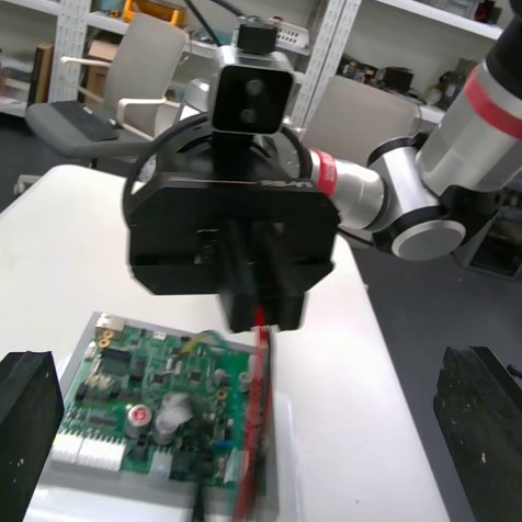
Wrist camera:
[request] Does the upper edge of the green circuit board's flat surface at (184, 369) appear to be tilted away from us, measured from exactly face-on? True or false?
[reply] true
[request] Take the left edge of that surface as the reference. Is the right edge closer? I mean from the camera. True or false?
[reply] false
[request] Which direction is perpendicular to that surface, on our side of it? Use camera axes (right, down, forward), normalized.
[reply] [0.26, -0.81, -0.53]
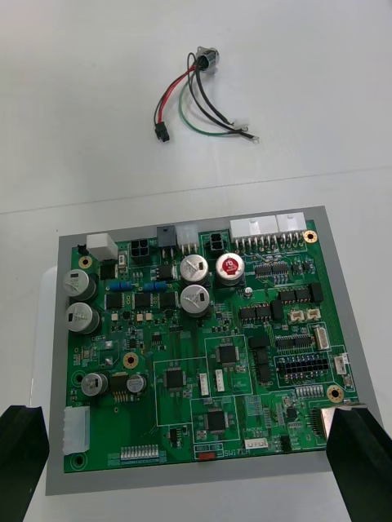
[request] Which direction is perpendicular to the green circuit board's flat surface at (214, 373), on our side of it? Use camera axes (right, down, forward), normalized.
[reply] [-0.07, -0.33, -0.94]
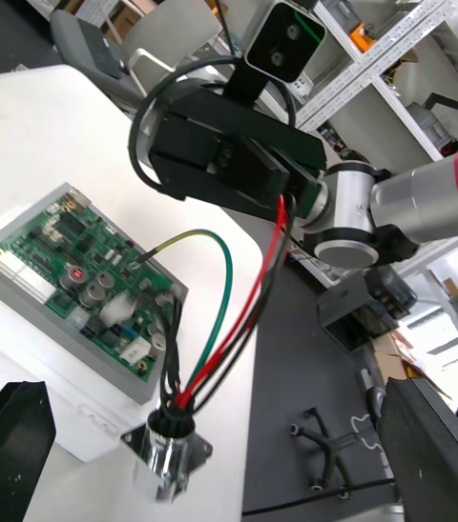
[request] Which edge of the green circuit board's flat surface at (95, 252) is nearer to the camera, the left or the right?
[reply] left
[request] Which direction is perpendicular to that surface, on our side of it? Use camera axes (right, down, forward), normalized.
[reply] [0.69, -0.56, -0.46]
